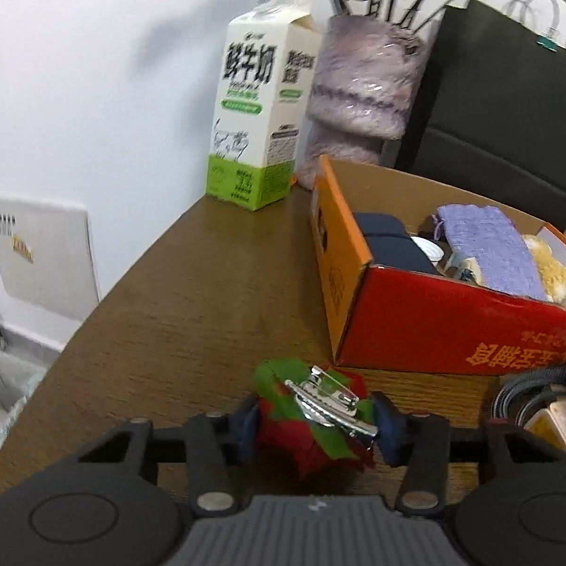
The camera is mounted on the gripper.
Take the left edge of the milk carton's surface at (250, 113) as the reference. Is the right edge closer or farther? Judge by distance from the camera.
closer
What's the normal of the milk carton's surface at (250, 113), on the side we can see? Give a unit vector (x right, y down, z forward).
(-0.52, 0.42, -0.75)
